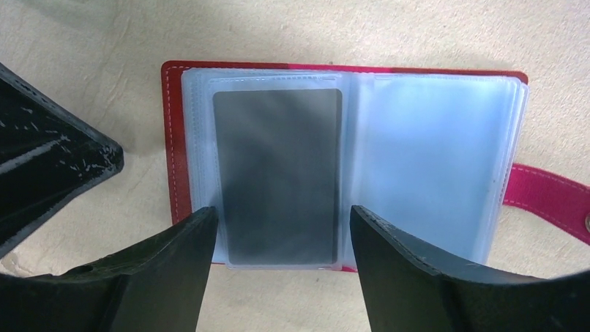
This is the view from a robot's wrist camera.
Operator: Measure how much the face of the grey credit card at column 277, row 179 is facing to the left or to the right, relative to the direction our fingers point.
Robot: 2 degrees left
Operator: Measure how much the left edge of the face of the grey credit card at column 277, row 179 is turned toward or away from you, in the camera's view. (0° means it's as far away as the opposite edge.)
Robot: 3 degrees away
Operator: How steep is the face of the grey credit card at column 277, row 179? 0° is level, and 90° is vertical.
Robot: 2 degrees
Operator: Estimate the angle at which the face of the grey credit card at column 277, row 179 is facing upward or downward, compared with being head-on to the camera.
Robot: 19 degrees down
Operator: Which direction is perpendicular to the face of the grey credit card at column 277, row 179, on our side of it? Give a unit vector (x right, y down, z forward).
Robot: [0.01, 0.29, -0.96]
